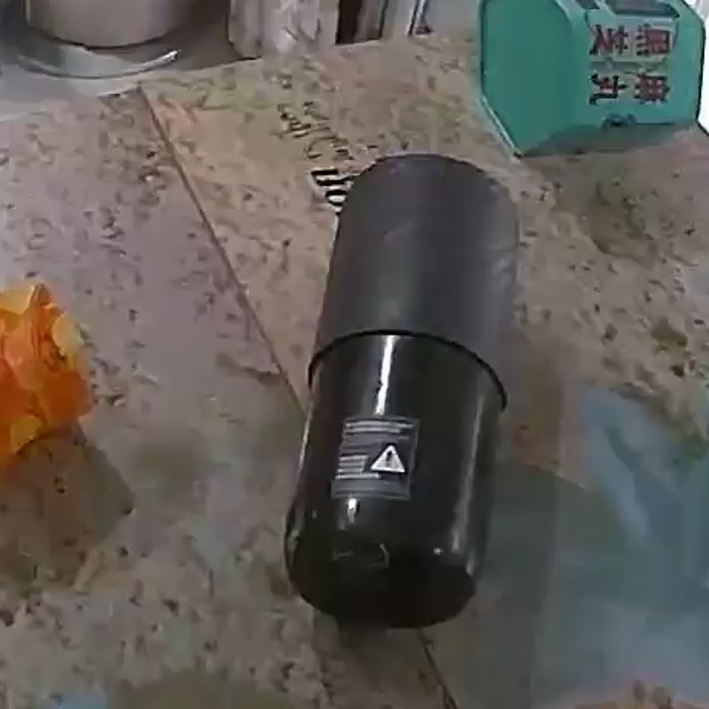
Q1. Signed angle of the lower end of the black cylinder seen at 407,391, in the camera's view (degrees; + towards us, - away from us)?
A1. 32

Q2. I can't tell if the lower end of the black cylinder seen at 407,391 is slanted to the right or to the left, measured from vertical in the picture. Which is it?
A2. To the left

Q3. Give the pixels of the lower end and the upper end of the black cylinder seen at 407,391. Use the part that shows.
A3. 363,627 and 448,155

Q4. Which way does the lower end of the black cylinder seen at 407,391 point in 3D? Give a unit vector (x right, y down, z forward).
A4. [-0.18, 0.83, -0.52]

